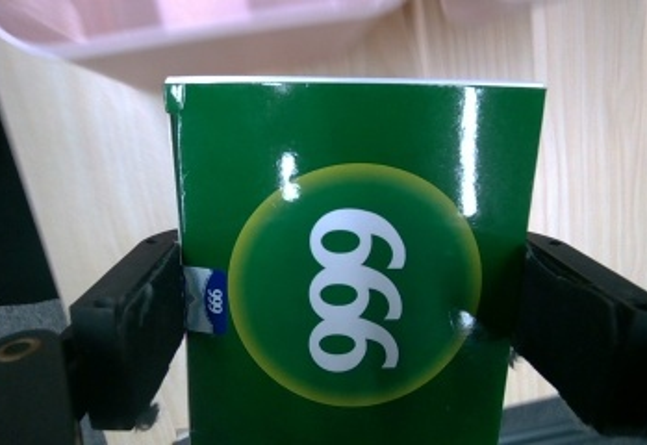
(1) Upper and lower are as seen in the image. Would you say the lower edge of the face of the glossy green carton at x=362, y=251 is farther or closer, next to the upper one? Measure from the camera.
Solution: farther
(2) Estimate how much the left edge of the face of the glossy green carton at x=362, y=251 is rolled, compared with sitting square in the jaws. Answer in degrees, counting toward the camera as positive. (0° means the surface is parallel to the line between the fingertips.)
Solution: -2
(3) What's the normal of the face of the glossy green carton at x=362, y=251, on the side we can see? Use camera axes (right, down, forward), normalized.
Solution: x=0.01, y=0.19, z=-0.98
